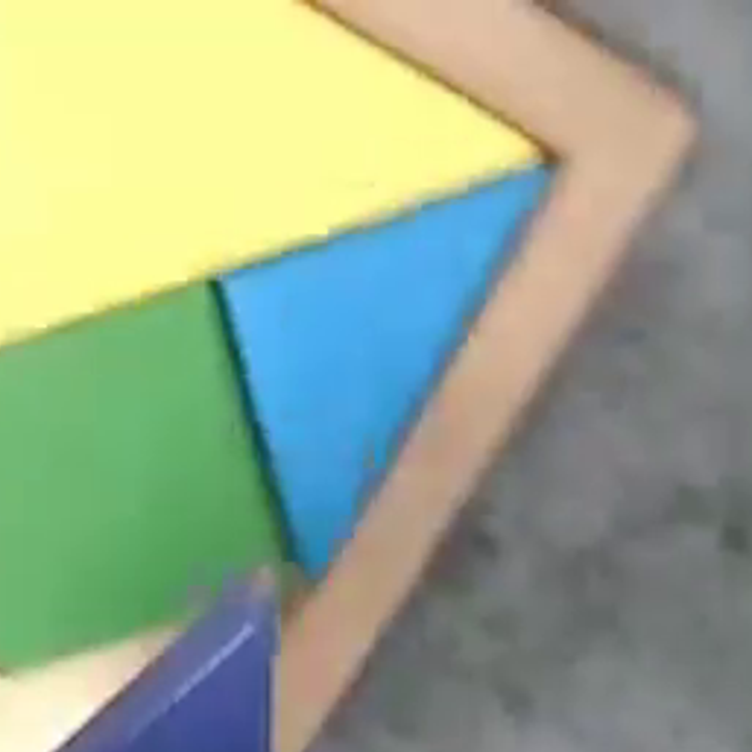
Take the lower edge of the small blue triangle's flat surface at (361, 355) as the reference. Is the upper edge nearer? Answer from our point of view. yes
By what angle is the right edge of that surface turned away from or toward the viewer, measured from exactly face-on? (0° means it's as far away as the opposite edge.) 14° away
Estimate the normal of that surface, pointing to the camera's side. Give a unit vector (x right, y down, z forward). (0.25, 0.18, -0.95)
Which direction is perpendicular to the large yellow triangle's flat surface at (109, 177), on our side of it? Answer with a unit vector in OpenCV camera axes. (0.23, 0.17, -0.96)
